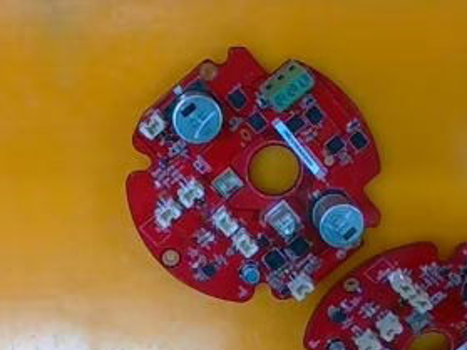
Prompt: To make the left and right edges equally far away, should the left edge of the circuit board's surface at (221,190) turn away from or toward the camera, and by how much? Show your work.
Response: Normal (right, down, forward): [-0.08, 0.30, -0.95]
Result: turn it toward the camera by 6 degrees

